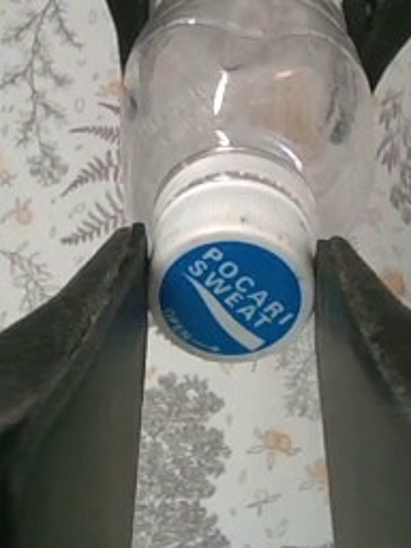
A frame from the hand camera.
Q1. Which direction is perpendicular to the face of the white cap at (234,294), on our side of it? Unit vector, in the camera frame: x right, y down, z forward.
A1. x=-0.04, y=0.52, z=-0.85

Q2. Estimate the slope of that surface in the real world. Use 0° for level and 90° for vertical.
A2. 50 deg

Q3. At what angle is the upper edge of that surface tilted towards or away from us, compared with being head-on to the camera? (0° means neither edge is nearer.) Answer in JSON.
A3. {"direction": "towards", "degrees": 33}

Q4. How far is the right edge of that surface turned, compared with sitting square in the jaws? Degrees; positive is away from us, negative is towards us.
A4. 1

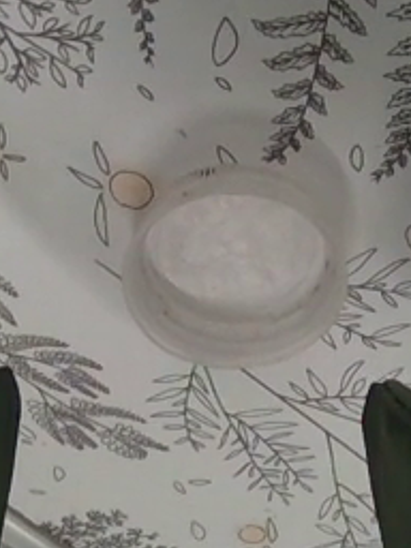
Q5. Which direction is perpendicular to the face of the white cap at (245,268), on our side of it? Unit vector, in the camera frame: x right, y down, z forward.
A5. x=-0.04, y=0.60, z=-0.80

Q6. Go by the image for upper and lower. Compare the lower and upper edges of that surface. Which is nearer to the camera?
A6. upper

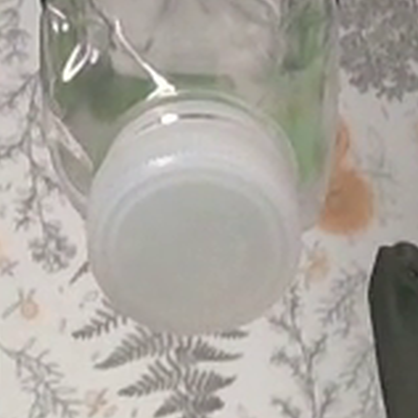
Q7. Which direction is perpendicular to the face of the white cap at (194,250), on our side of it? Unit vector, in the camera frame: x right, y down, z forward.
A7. x=0.14, y=0.54, z=-0.83

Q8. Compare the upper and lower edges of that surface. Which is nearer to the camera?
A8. upper

